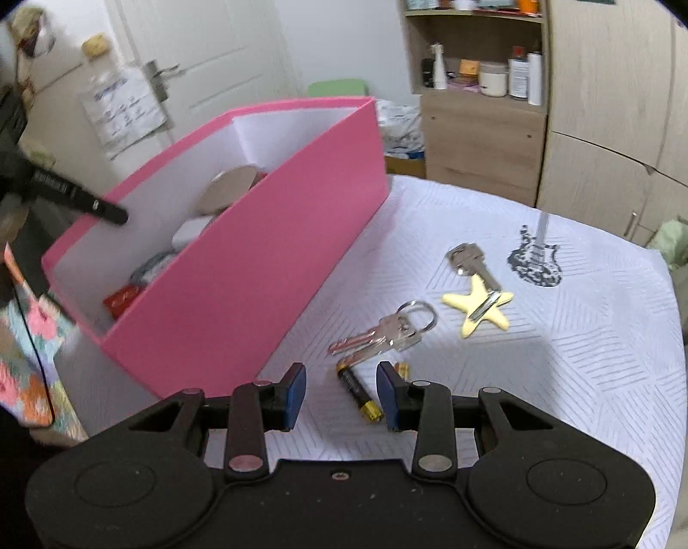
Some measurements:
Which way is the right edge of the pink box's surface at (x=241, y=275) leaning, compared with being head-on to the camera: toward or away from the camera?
Away
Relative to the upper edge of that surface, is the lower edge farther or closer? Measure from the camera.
Farther
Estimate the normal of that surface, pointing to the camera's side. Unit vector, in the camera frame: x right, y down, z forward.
x=0.84, y=0.22, z=-0.49
